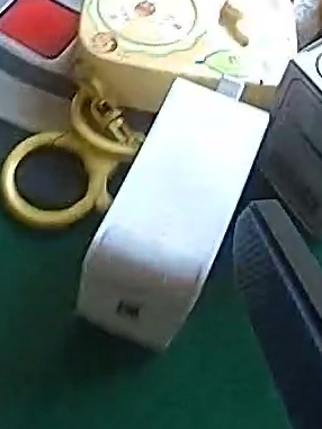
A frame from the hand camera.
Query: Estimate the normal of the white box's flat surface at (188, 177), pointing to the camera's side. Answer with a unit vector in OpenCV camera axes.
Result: x=0.15, y=-0.43, z=-0.89
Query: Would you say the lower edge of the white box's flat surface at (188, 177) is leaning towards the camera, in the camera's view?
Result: Yes
